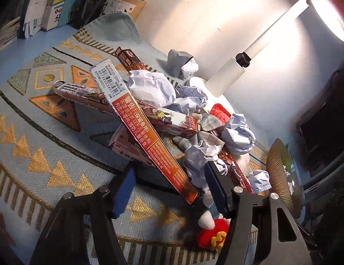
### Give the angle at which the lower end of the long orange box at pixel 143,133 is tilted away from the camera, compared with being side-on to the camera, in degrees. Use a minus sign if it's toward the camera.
15

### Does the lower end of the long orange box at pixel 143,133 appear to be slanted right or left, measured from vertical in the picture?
right

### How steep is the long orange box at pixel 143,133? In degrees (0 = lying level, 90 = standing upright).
18 degrees

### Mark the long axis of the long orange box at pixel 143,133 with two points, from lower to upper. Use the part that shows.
195,200 and 97,63

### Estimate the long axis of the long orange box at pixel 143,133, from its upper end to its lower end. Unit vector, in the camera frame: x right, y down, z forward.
x=0.53, y=0.80, z=0.28

